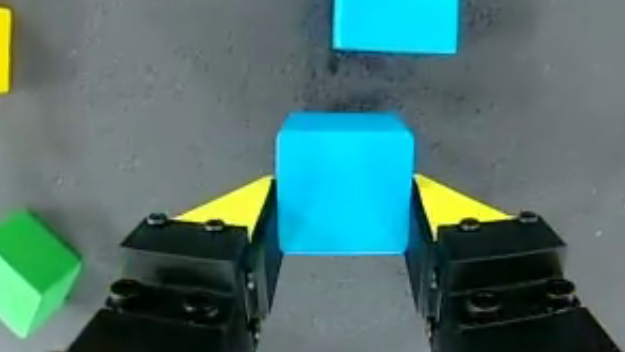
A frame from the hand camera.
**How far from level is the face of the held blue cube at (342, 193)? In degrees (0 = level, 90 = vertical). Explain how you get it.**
Normal (right, down, forward): [-0.10, 0.31, -0.94]
Up: [-0.04, 0.28, -0.96]
Result: 4°

